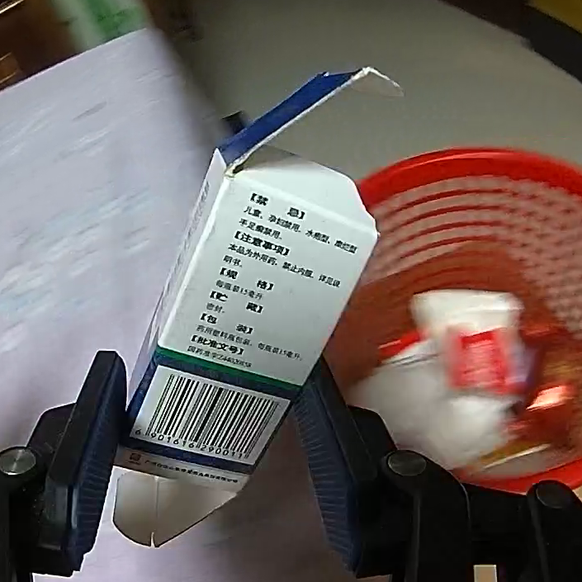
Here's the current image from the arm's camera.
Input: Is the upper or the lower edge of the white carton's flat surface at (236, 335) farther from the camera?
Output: the lower edge
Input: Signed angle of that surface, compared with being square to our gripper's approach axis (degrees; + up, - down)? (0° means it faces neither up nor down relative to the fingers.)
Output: -2
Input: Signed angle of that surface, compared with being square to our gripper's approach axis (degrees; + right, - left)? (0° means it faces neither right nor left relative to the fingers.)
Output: 2
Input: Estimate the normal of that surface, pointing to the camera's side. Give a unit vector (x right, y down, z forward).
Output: [0.20, 0.40, -0.89]
